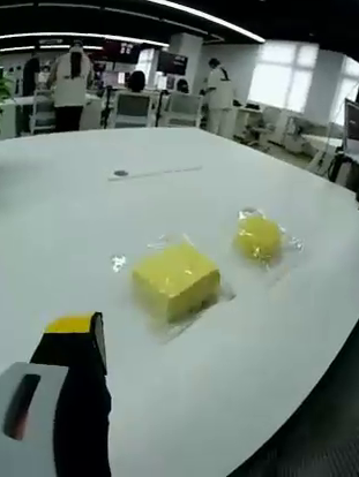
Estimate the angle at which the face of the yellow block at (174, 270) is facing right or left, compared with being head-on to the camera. right by 3 degrees
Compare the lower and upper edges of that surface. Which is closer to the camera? lower
